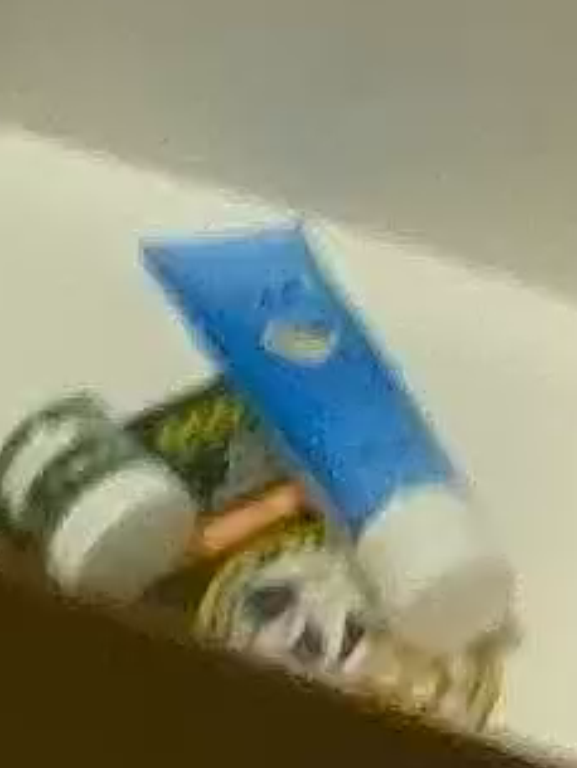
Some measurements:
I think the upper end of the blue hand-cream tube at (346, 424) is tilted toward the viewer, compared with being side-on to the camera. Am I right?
No.
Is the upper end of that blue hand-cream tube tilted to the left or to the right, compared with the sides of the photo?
Left.
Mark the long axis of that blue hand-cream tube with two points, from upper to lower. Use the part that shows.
(194, 208) and (490, 643)
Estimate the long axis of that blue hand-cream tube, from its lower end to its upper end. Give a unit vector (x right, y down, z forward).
x=-0.36, y=-0.53, z=0.77
